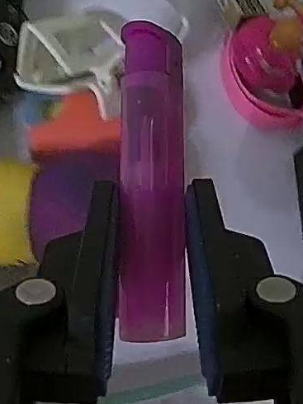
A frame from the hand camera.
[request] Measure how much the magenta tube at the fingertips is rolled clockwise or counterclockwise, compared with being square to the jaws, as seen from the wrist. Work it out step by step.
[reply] Ends: upper <152, 20>; lower <151, 341>
Axis, lower to upper (right, down, forward): (0.00, -1.00, 0.03)
Fingers: (-0.02, -0.51, 0.86)
Result: 0 deg
